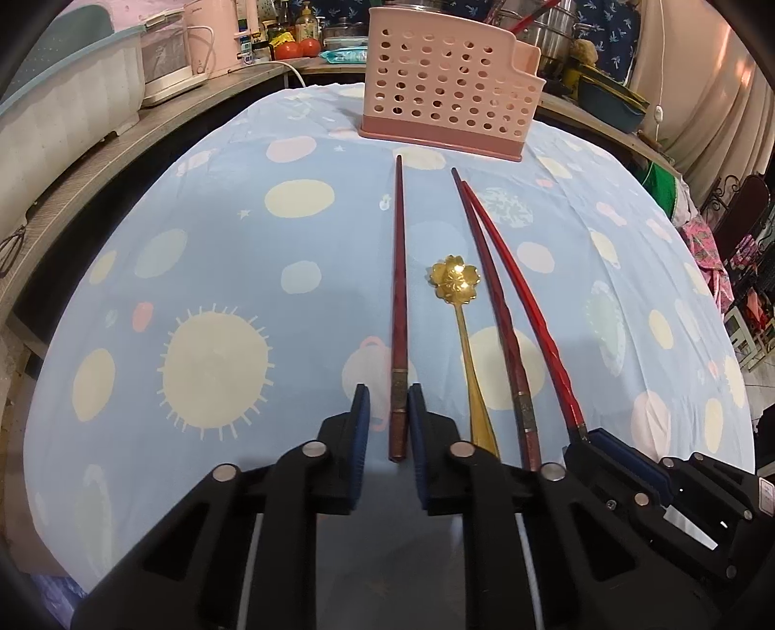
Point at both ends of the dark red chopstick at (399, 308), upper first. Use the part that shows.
(398, 155) and (398, 462)

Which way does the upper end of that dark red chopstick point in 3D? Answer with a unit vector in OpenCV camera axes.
x=0.02, y=-0.84, z=0.55

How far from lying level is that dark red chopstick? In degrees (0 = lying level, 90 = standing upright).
0 deg

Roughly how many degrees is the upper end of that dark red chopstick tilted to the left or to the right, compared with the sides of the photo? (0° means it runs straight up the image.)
0 deg

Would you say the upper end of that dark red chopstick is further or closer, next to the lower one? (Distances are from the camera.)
further

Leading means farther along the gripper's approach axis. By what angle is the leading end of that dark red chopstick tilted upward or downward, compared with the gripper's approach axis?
up by 42 deg

